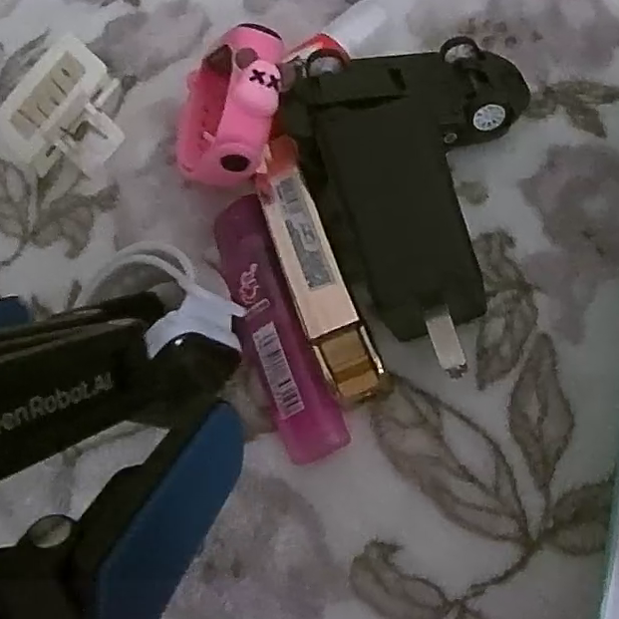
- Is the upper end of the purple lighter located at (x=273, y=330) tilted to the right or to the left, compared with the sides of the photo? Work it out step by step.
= Ends: upper (x=229, y=201); lower (x=324, y=457)
Result: To the left
